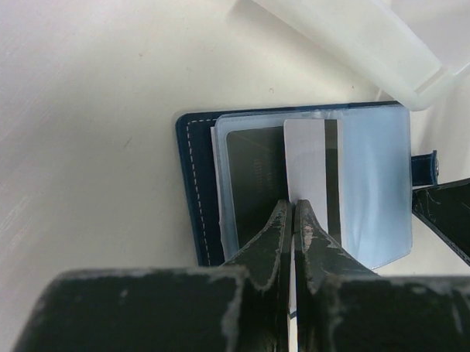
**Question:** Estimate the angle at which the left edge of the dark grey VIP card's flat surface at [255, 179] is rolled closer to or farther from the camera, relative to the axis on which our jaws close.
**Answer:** 39 deg closer.

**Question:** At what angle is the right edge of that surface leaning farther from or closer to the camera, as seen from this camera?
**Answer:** 32 deg farther.

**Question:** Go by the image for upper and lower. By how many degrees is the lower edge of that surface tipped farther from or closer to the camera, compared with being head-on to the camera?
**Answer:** 7 deg farther.

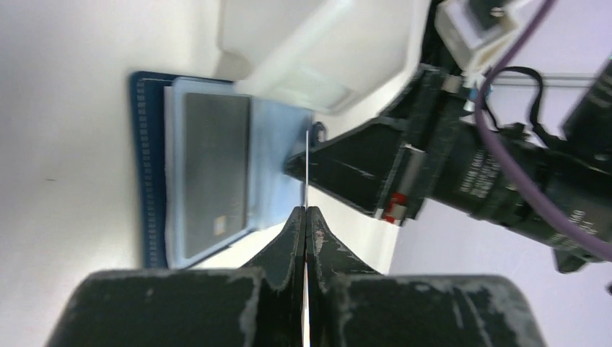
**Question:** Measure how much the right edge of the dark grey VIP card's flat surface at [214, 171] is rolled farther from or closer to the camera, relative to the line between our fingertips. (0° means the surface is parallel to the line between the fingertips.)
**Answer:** 60 deg farther.

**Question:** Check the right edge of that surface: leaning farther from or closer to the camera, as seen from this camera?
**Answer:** Farther.

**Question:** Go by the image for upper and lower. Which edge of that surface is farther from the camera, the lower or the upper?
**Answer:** Lower.

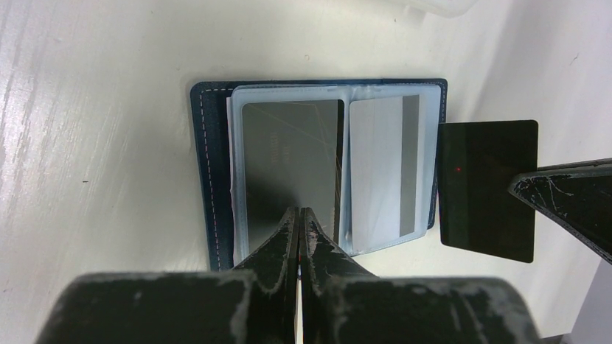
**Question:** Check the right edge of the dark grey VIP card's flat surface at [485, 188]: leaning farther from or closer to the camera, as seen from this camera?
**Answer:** Closer.

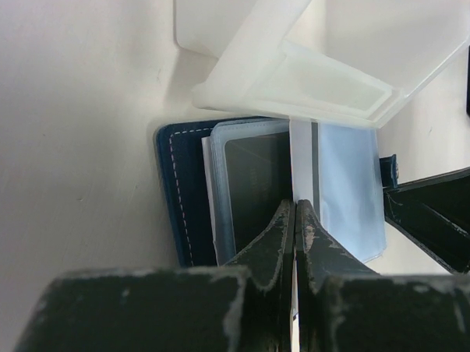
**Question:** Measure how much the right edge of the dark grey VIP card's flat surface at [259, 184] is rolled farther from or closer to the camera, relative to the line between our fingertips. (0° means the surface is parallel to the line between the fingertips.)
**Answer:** 48 deg farther.

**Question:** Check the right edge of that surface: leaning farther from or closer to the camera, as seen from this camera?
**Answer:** Farther.

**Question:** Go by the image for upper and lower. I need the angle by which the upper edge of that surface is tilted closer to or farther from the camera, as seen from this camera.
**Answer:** 1 deg closer.

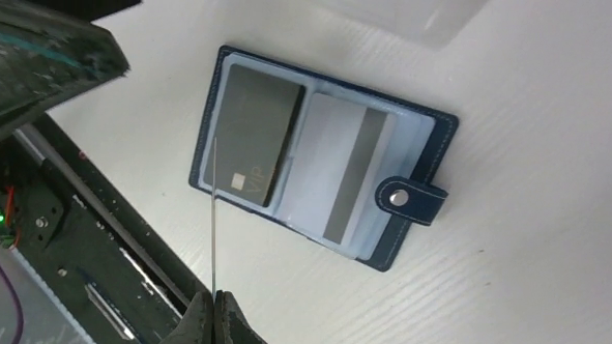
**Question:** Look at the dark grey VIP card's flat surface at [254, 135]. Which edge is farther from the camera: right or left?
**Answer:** Left.

